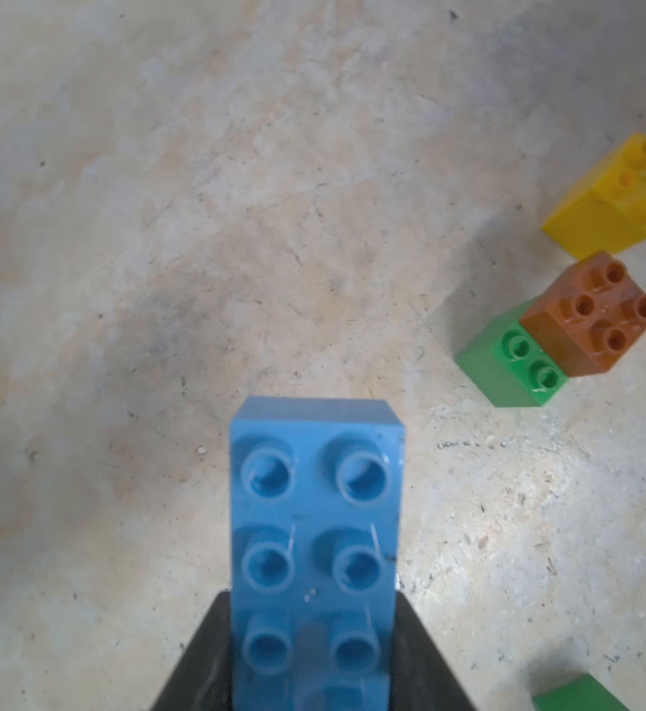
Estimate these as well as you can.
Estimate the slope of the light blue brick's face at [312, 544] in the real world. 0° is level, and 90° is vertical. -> 10°
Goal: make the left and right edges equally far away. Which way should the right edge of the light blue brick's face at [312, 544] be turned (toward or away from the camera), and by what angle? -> turn it toward the camera by 2°
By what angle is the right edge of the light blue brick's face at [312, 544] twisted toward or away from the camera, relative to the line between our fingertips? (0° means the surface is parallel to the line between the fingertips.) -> 0°
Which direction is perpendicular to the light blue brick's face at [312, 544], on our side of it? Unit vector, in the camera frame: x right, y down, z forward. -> x=0.07, y=0.06, z=-1.00
